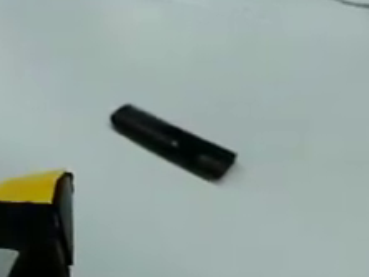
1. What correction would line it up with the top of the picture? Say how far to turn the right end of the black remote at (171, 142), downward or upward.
turn it up by 27°
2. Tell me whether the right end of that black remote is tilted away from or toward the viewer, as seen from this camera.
toward
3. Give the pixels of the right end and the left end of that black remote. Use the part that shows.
(230, 171) and (114, 111)
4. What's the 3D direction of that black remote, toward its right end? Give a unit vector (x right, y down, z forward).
[0.81, 0.40, -0.44]
